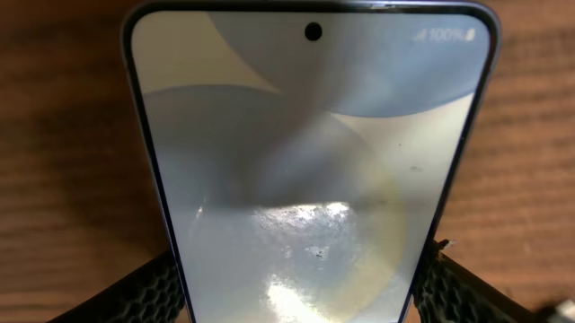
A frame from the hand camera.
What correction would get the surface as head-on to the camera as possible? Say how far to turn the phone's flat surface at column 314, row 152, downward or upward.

turn it 27 degrees up

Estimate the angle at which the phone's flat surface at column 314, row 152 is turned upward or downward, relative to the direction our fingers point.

3 degrees down

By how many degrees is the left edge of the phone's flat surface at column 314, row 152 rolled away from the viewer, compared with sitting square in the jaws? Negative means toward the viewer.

-2

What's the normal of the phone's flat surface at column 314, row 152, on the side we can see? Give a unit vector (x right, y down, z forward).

(0.03, 0.48, -0.88)

